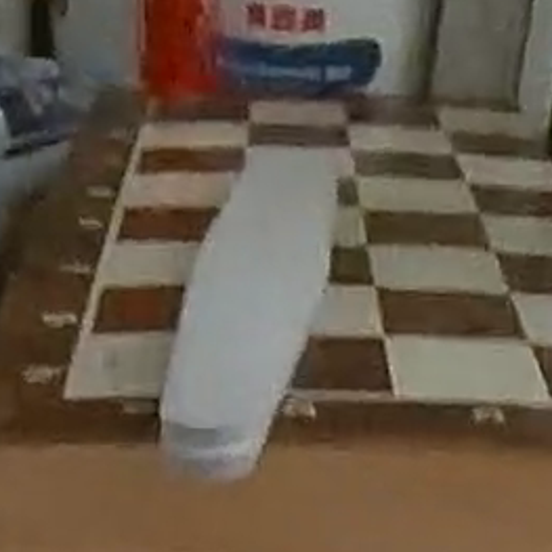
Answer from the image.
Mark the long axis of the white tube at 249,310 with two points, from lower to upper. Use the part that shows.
202,475 and 301,147
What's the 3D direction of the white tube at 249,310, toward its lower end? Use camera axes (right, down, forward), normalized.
x=-0.08, y=0.33, z=-0.94
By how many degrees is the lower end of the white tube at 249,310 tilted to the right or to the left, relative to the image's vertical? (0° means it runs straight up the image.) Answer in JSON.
{"direction": "left", "degrees": 17}
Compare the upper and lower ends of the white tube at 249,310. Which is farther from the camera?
Upper
